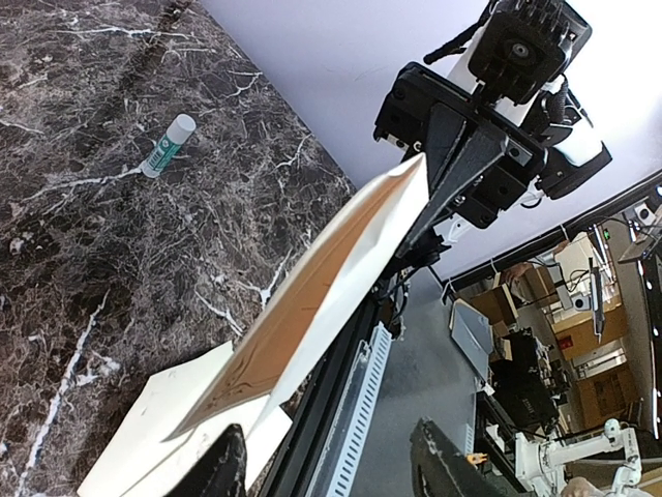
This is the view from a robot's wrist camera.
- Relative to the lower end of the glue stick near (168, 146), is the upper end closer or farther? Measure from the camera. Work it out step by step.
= Ends: upper (191, 117); lower (146, 175)
Axis, lower to upper (right, down, forward): (0.74, -0.43, -0.52)
Result: Closer.
